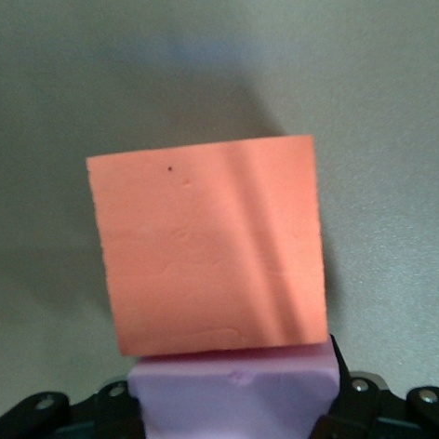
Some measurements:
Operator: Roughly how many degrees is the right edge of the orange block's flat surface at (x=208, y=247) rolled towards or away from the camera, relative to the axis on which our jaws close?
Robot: towards the camera by 2 degrees
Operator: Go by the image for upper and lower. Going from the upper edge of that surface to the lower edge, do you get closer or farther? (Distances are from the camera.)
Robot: farther
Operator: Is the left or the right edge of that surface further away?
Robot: the left edge
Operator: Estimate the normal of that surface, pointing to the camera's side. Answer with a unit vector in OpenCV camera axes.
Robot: [-0.17, 0.12, -0.98]
